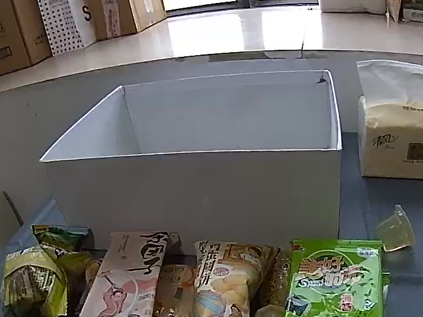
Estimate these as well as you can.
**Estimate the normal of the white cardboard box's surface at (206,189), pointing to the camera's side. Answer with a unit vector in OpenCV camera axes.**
(-0.22, 0.51, -0.83)

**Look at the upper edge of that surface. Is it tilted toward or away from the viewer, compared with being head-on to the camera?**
toward the viewer

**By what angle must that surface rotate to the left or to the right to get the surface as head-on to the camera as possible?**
turn it to the right by 17°

